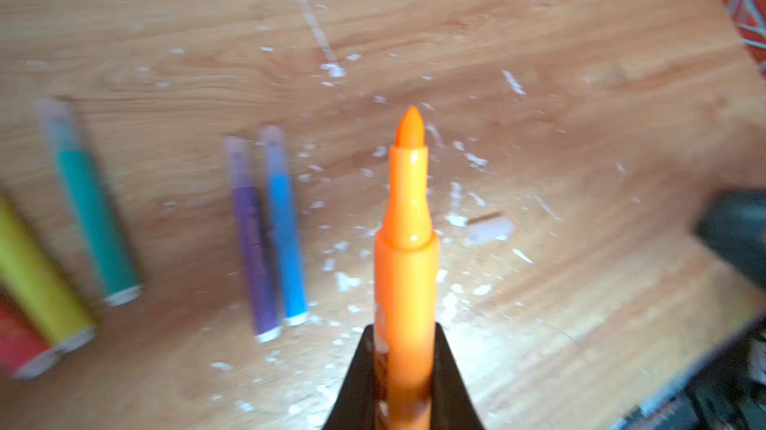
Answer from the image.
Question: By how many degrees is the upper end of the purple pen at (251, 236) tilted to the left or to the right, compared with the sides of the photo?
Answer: 10° to the left

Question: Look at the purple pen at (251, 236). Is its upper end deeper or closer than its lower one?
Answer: deeper

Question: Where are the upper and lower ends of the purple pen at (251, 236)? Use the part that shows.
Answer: (234, 135) and (269, 340)

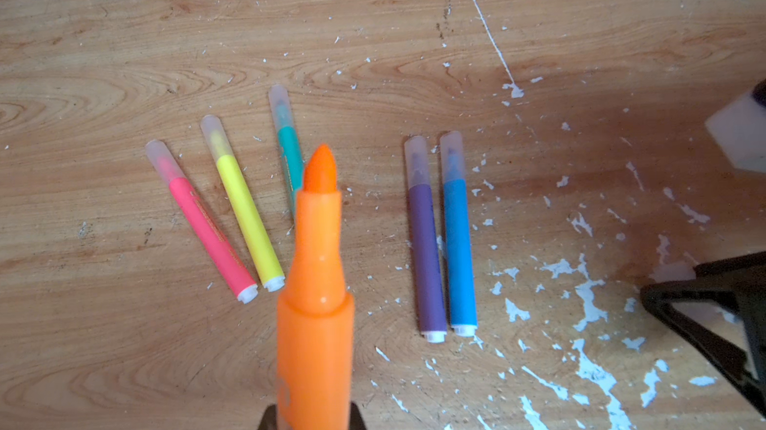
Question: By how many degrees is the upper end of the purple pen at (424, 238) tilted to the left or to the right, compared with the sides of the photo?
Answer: 6° to the left

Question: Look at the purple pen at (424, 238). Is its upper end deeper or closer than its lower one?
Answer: deeper

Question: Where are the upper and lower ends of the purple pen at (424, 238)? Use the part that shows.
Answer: (414, 136) and (434, 342)

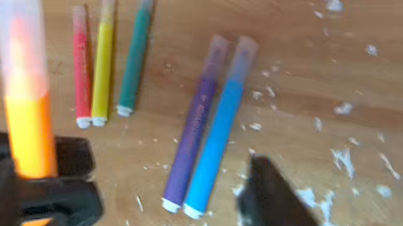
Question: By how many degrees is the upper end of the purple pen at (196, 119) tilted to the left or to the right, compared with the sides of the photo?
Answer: 17° to the right

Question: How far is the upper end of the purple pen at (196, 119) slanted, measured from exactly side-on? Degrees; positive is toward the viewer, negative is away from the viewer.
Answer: -7

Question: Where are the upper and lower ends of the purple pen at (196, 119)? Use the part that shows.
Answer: (221, 36) and (169, 211)

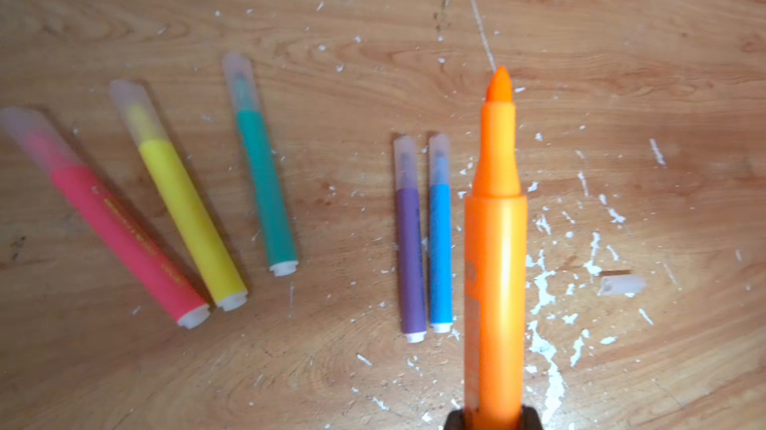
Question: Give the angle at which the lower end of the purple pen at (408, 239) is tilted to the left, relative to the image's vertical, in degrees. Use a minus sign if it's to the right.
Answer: -3

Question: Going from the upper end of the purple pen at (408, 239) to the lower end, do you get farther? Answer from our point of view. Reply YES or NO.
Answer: NO

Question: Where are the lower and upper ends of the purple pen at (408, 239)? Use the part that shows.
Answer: (414, 343) and (403, 136)

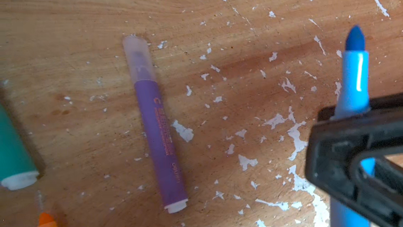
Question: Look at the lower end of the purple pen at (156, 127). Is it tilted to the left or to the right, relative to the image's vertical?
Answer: to the right

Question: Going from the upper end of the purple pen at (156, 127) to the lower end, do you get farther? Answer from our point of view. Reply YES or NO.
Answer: NO

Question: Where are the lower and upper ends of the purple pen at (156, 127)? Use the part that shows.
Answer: (178, 211) and (133, 35)

